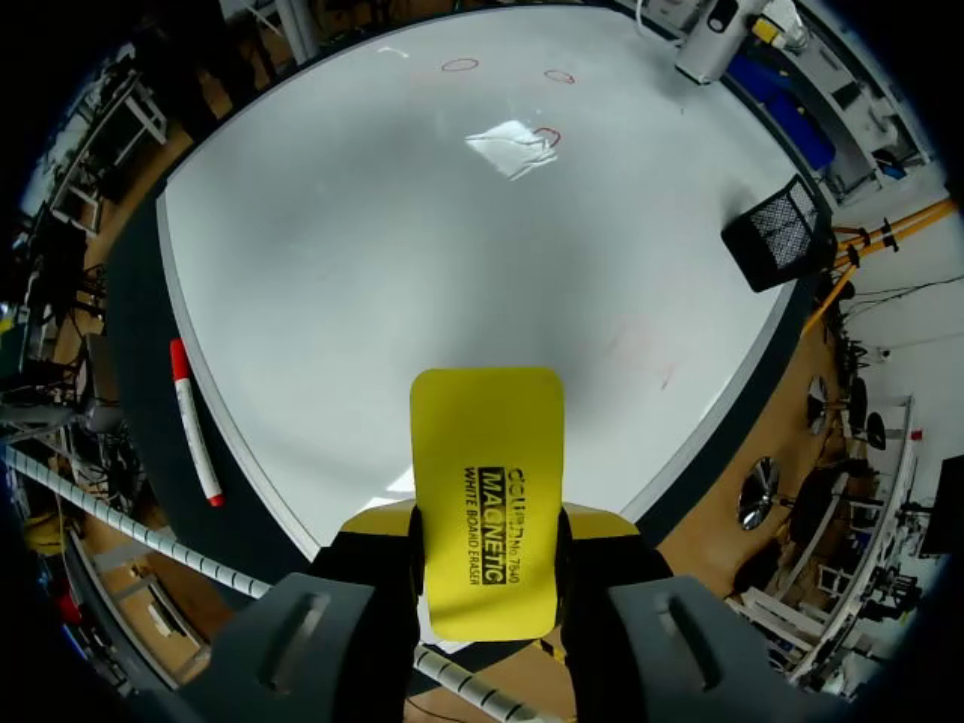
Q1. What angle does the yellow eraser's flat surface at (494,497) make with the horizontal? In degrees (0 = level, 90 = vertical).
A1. 4°.

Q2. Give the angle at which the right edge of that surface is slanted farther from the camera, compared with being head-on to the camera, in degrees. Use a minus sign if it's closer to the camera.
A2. 4

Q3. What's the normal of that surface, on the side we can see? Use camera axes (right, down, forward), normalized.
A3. [0.03, -0.16, -0.99]

